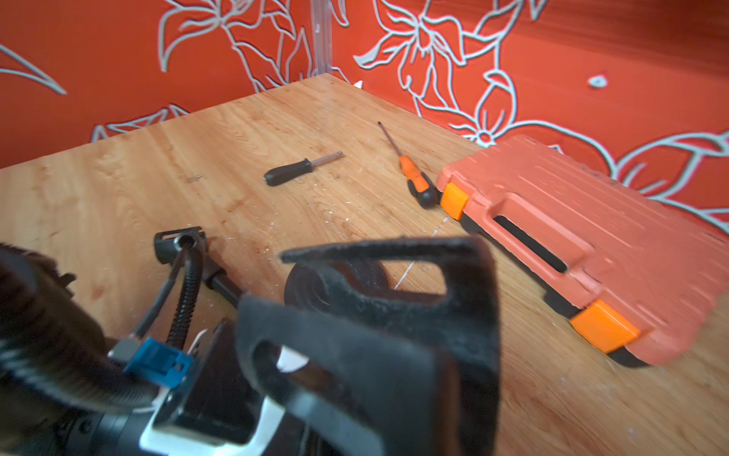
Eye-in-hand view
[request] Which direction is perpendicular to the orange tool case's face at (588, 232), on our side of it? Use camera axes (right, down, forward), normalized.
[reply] [0.04, -0.67, -0.74]
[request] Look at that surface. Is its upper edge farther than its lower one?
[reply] Yes
